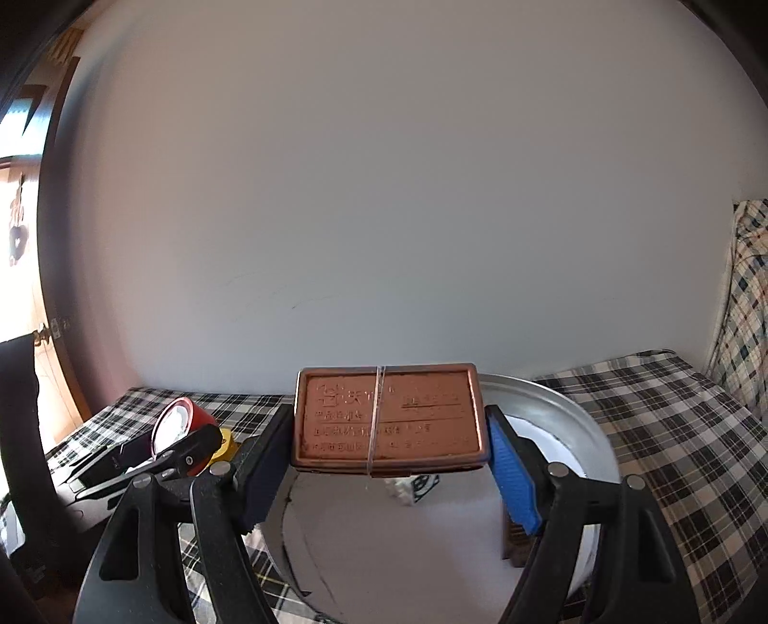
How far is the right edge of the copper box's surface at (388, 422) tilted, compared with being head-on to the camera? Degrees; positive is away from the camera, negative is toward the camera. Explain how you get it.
Normal (right, down, forward): x=-0.04, y=-0.64, z=-0.77
Result: -2
